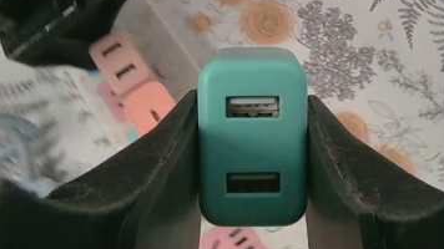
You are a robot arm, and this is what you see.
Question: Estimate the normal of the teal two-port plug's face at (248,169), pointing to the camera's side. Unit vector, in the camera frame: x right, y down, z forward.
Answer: [-0.03, 0.25, -0.97]

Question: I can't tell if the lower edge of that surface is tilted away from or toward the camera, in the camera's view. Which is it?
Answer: Away

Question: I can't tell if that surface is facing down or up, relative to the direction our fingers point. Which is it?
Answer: Up

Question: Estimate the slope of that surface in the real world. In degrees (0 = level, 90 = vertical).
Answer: 31 deg

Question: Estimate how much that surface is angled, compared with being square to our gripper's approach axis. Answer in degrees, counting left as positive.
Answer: -4

